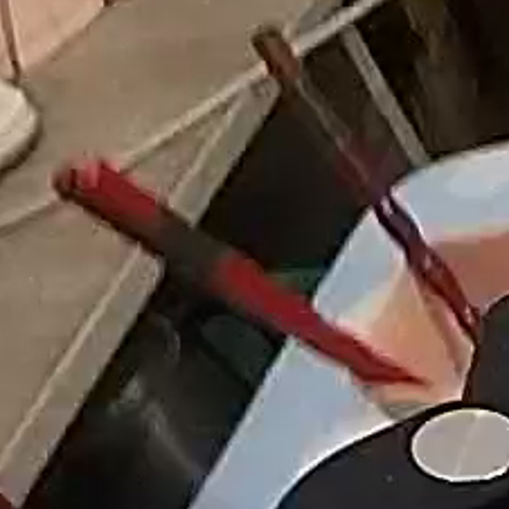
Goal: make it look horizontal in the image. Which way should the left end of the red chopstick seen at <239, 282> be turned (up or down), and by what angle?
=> turn it 33 degrees down
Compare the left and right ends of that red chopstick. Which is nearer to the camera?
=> the left end
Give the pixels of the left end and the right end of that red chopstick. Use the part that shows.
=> <65, 163> and <419, 393>
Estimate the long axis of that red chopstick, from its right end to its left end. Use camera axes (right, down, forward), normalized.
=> x=-0.71, y=-0.46, z=-0.53
